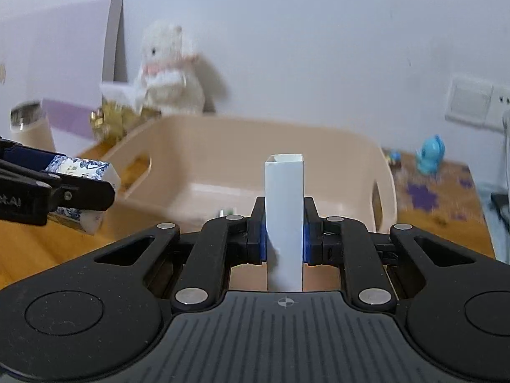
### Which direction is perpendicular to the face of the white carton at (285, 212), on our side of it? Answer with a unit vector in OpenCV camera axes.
(-0.03, 0.03, -1.00)

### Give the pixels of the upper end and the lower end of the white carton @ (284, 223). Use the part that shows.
(285, 153) and (283, 291)

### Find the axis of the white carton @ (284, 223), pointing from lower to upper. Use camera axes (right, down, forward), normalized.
(0.02, -1.00, -0.05)

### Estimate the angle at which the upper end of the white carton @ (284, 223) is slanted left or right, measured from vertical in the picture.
Right by 1°

